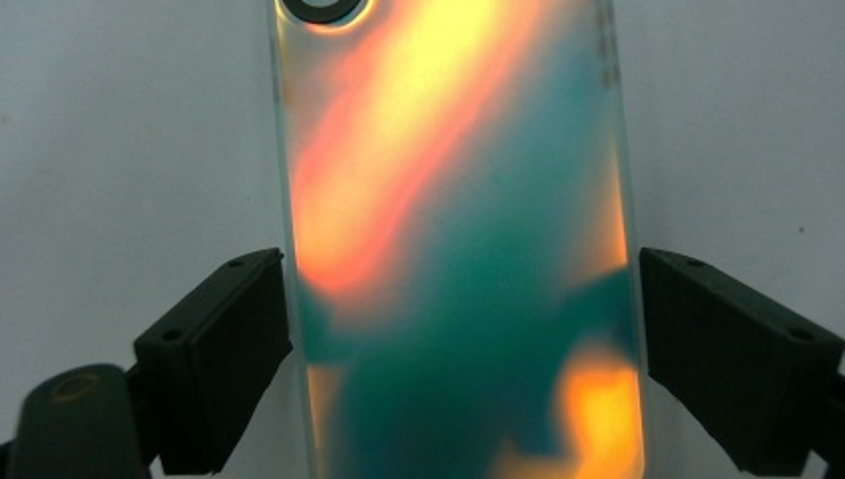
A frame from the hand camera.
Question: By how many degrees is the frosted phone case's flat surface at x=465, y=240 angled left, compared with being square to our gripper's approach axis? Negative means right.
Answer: 1

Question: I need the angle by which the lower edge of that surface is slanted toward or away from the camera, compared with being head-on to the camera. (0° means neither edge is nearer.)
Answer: Toward by 2°

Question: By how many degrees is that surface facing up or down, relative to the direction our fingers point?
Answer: Up by 19°

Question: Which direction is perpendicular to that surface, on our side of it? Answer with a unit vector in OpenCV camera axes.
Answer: x=-0.01, y=-0.03, z=-1.00

